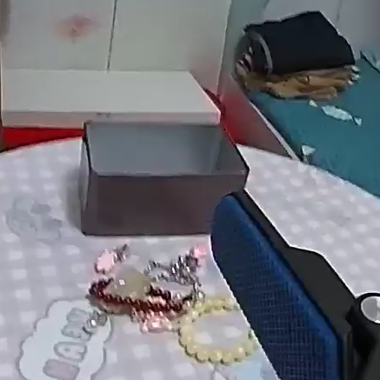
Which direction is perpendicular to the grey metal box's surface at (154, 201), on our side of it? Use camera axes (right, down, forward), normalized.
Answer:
[0.23, 0.55, -0.80]
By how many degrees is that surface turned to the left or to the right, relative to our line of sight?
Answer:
12° to the right
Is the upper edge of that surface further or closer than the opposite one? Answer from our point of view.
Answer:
Closer
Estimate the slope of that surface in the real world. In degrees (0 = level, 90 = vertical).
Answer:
89°
